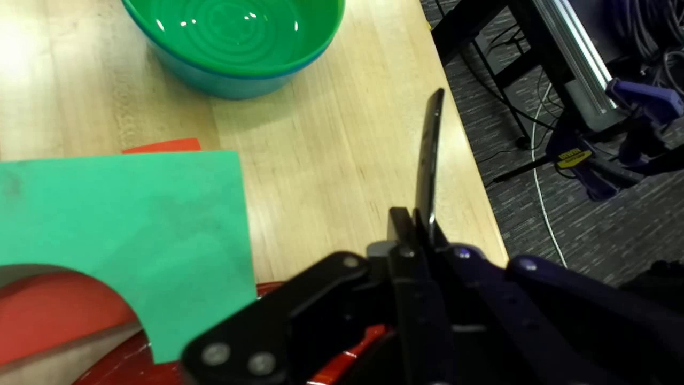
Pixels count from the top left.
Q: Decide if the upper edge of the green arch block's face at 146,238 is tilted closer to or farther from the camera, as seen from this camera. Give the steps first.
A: Normal (right, down, forward): x=0.33, y=-0.24, z=-0.91
Result: Farther.
